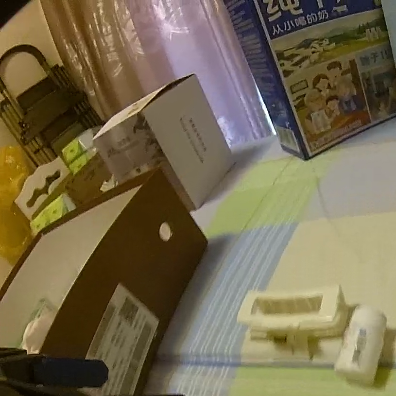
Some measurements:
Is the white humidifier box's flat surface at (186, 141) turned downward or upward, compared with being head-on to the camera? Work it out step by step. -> Normal (right, down, forward): [0.72, -0.14, -0.68]
Result: Up
